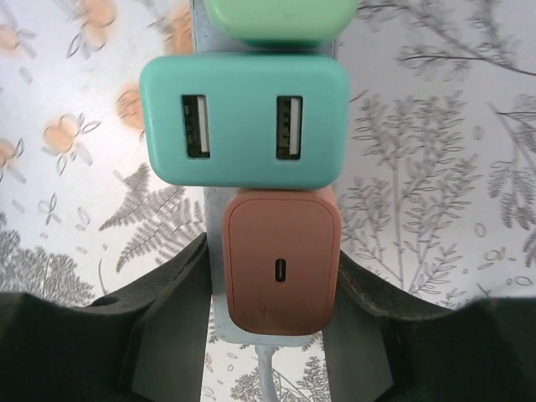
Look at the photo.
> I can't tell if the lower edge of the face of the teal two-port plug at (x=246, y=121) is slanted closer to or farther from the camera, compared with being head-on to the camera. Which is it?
farther
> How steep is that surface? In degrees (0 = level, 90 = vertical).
4°
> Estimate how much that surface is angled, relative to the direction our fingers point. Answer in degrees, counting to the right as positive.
-7
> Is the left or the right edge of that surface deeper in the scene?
left
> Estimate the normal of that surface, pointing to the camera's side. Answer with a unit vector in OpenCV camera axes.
x=-0.11, y=0.40, z=-0.91
